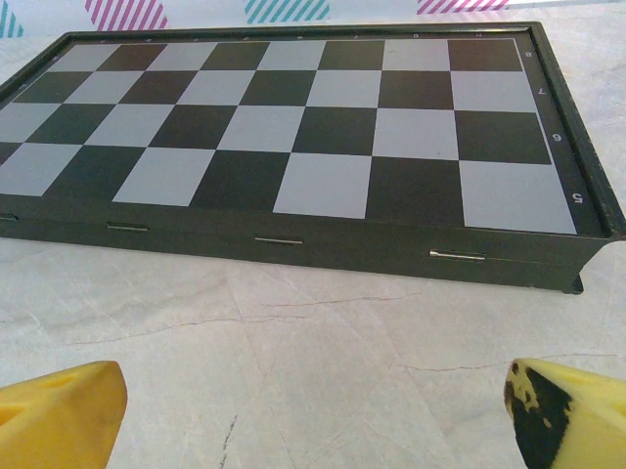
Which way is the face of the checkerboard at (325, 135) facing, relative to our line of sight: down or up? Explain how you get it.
Normal (right, down, forward): x=-0.09, y=-0.62, z=-0.78
Result: up
